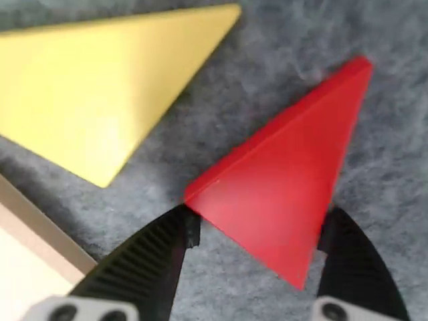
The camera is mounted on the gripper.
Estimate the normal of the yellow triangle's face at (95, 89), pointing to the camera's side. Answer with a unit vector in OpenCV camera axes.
x=-0.02, y=0.56, z=-0.83
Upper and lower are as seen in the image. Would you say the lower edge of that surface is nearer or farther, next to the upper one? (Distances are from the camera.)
farther
